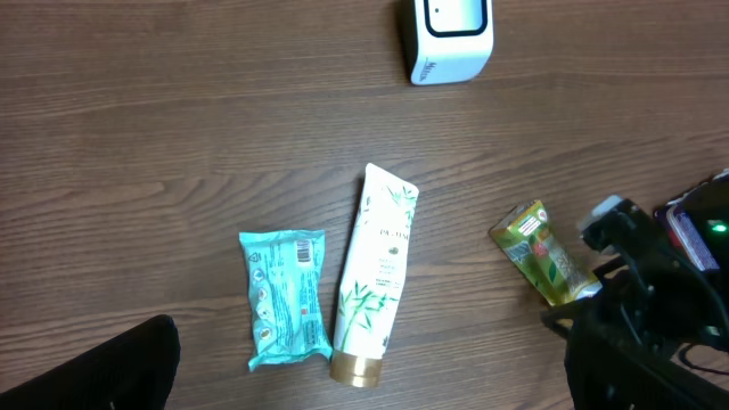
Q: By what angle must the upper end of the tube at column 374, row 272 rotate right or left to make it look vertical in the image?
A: Turn it 11° left.
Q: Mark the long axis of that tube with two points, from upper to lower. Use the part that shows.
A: column 394, row 168 and column 352, row 385
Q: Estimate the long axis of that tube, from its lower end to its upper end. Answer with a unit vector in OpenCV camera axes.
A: [0.20, -0.95, 0.25]
